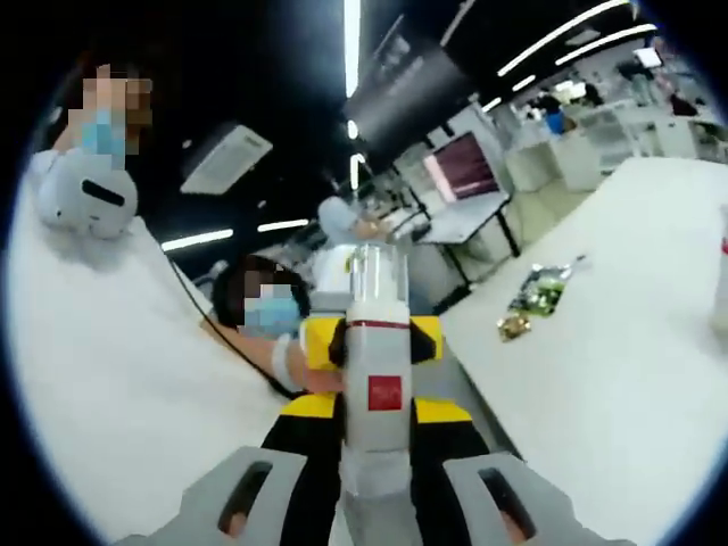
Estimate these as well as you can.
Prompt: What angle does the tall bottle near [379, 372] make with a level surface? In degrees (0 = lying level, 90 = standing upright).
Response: 38 deg

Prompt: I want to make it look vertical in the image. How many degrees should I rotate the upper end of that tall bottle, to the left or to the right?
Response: Turn it 1 deg left

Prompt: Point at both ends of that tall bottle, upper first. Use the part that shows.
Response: [380, 245] and [378, 497]

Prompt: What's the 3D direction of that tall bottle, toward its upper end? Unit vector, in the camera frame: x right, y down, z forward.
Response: [0.03, -0.91, 0.41]

